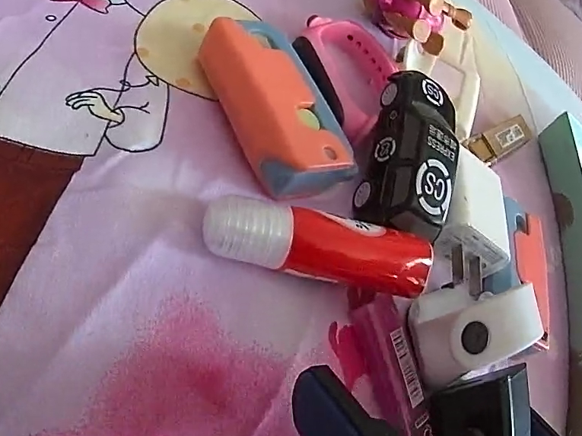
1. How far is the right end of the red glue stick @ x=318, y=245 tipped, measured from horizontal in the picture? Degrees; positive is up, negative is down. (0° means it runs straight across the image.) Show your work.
Ends: right x=430, y=273; left x=204, y=220
Result: -13
